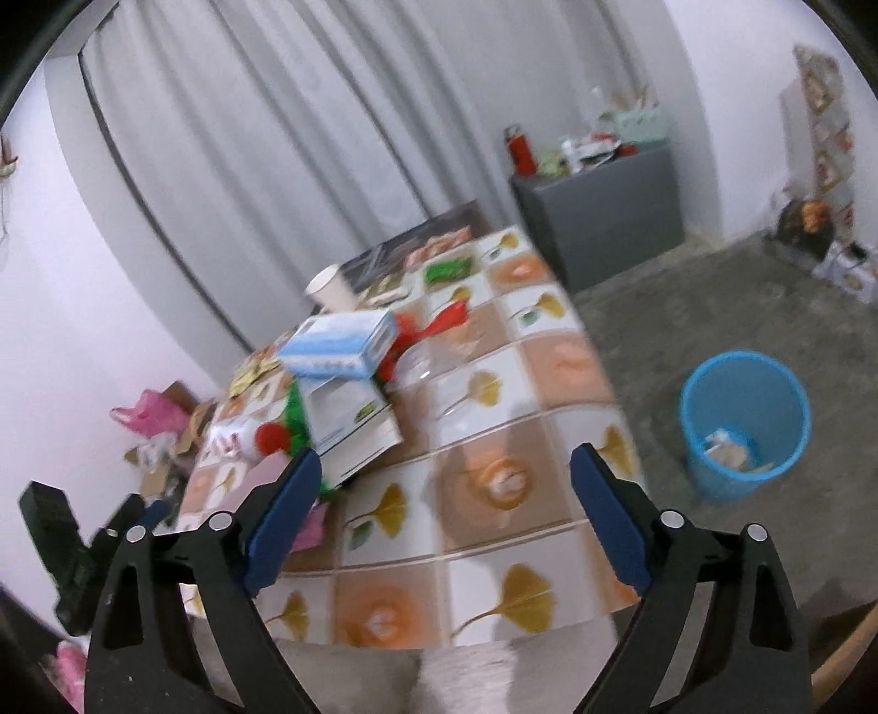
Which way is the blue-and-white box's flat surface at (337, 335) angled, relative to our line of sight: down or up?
up
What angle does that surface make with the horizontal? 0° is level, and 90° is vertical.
8 degrees
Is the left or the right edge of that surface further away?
left
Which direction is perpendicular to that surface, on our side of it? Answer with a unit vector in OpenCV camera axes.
[-0.32, -0.71, -0.63]
